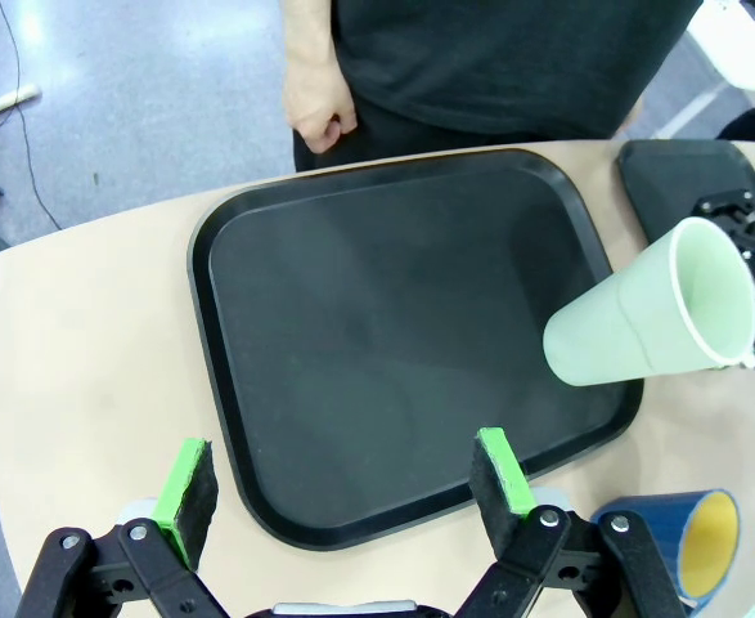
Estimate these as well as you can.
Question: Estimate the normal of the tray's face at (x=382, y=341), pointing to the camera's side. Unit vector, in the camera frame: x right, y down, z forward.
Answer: (0.21, -0.27, -0.94)

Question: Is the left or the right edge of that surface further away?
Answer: right

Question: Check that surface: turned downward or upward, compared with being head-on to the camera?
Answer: up

